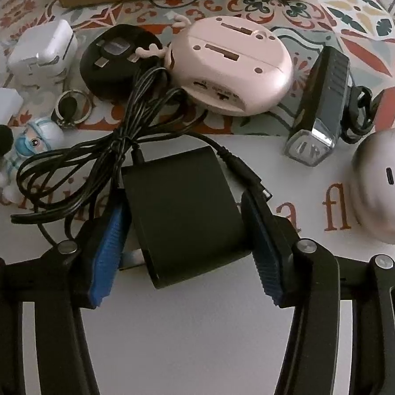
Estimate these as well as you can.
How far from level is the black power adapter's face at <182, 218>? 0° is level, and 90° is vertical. 6°
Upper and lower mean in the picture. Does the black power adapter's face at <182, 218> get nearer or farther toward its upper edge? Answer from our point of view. farther
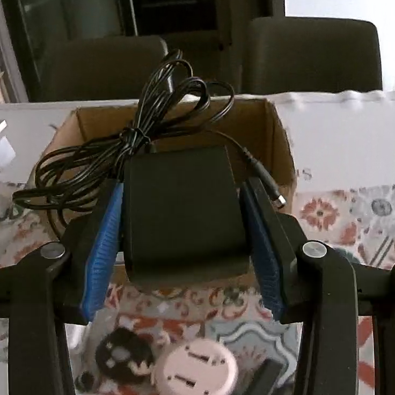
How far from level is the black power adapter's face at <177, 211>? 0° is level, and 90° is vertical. 13°
